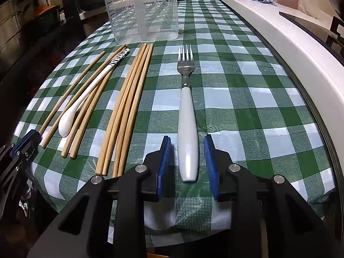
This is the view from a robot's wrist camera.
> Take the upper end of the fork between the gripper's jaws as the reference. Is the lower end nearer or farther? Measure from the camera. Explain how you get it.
Ends: lower (189, 182); upper (184, 45)
Axis, upper to lower (right, down, forward): x=-0.04, y=0.82, z=-0.57
Result: nearer
